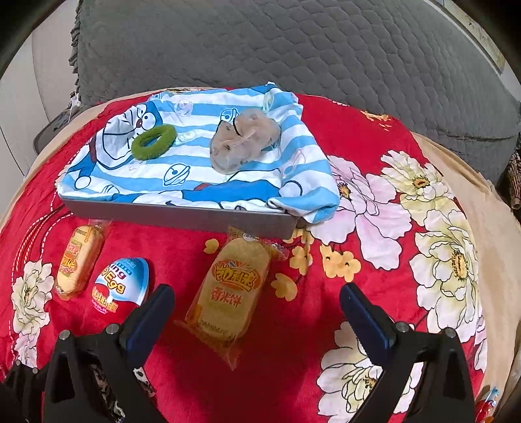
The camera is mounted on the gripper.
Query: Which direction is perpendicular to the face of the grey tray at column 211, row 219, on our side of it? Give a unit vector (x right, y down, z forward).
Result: [-0.08, 0.77, -0.63]
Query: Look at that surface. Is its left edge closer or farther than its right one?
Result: farther
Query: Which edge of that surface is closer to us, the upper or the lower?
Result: upper
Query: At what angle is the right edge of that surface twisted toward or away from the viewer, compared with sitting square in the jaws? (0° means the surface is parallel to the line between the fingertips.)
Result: toward by 5°
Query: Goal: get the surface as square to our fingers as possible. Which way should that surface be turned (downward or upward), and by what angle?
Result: turn it up by 40°
